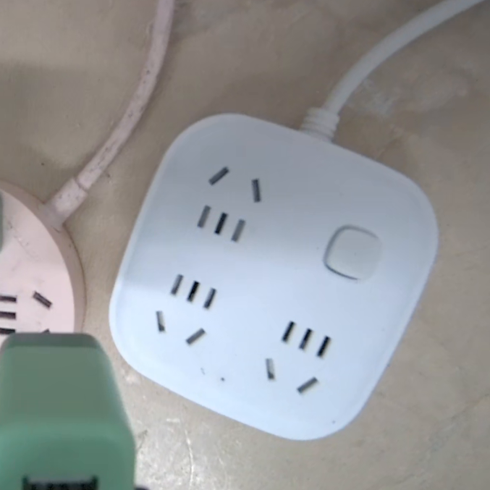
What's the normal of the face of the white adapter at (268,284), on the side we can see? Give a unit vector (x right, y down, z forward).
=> x=0.18, y=0.10, z=-0.98
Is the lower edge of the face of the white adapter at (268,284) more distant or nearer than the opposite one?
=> more distant
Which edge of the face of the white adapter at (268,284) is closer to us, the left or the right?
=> the left edge
